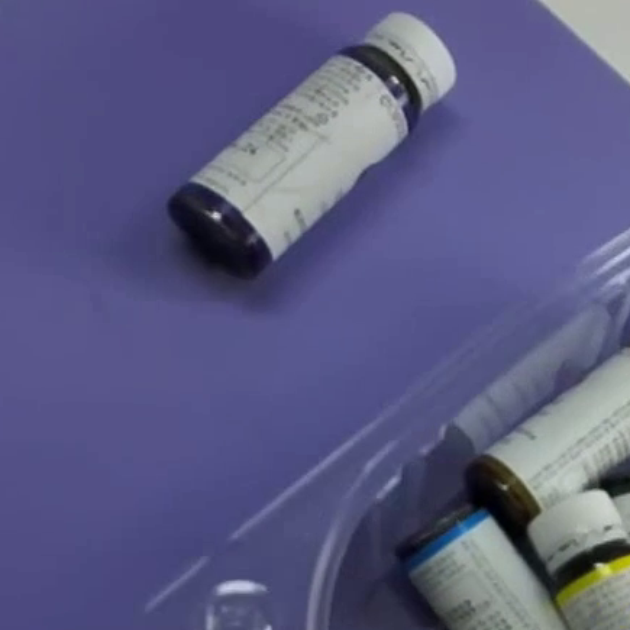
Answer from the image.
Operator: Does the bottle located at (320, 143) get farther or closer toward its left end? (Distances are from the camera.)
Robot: closer
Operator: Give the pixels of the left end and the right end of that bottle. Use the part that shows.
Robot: (200, 252) and (437, 36)
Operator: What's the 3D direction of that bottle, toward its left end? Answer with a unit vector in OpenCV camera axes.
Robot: [-0.64, 0.70, -0.32]
